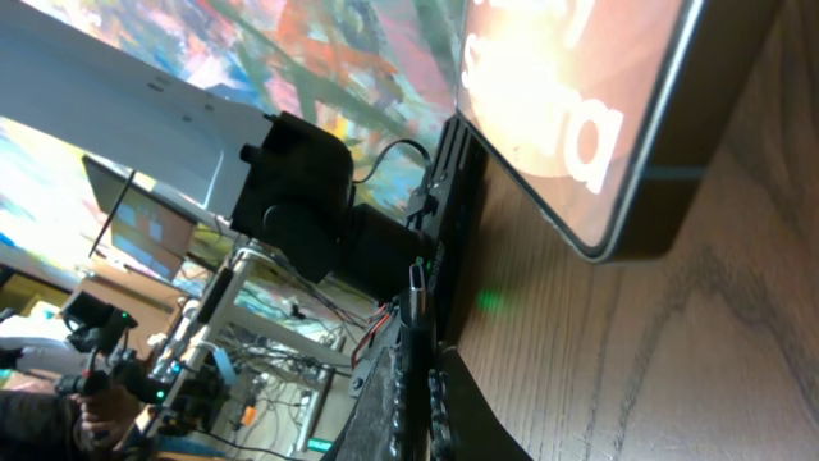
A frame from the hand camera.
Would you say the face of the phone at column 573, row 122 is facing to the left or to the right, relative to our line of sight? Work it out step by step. Normal (right, down, forward): (-0.99, -0.02, -0.14)
Result: To the left.
